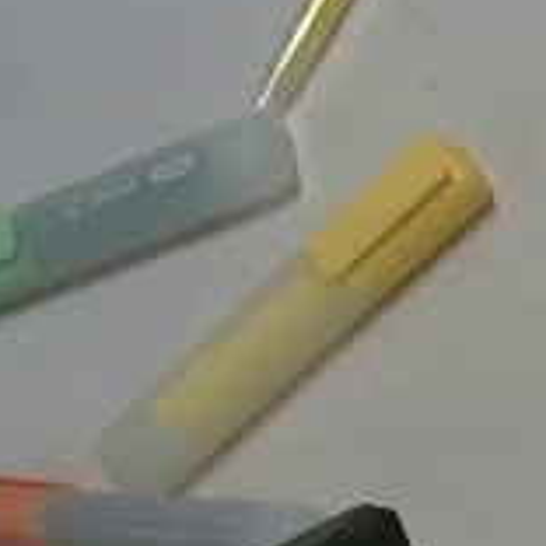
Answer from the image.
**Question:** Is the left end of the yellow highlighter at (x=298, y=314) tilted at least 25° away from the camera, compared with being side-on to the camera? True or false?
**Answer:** False.

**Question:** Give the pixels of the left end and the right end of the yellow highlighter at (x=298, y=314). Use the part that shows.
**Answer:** (x=117, y=483) and (x=469, y=157)

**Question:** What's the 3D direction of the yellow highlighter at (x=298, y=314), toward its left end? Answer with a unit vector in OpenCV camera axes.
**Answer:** [-0.69, 0.68, 0.24]

